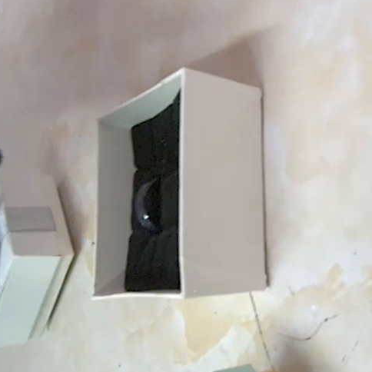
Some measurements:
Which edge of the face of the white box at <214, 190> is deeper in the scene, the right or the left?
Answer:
Right
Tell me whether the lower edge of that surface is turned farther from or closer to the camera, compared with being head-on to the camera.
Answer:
Closer
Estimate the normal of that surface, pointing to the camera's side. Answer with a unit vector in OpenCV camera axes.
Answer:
[0.56, -0.14, -0.82]
